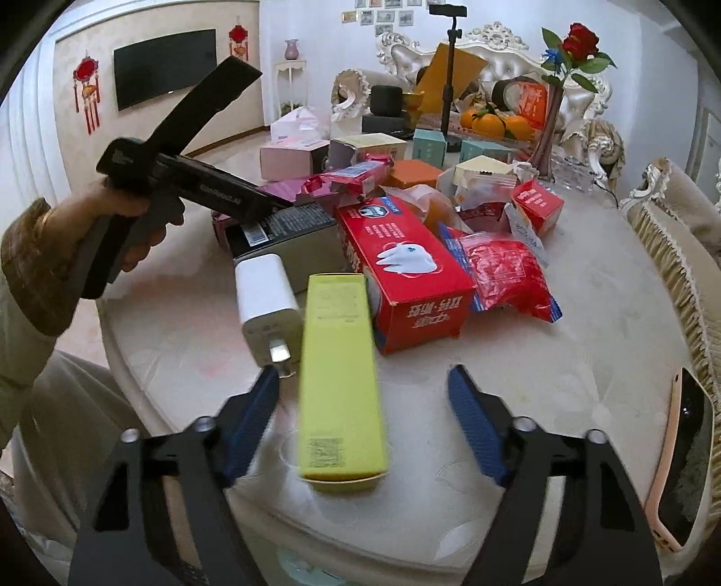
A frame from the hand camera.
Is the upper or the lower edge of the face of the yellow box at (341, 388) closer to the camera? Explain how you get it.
Normal (right, down, forward): x=0.00, y=-0.73, z=-0.69
Result: The lower edge
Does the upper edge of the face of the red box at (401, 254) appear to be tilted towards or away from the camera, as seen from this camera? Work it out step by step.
Normal (right, down, forward): x=0.01, y=-0.73, z=-0.69
Result: Away from the camera
